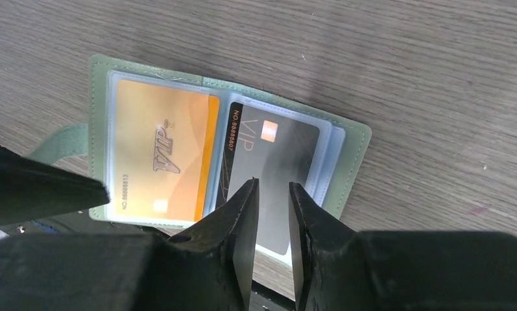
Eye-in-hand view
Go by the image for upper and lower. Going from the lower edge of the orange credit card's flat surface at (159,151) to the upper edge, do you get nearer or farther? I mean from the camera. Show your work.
Normal (right, down, forward): (0.14, 0.36, -0.92)
Result: Nearer.
